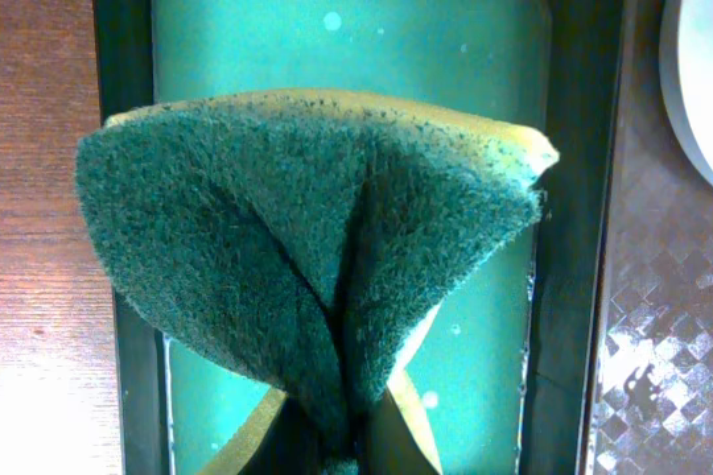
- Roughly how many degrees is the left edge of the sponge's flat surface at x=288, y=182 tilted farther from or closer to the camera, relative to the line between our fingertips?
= Farther from the camera by 1°
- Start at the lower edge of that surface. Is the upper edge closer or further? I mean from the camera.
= Closer
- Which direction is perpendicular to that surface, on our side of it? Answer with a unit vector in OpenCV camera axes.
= [0.01, 0.27, -0.96]
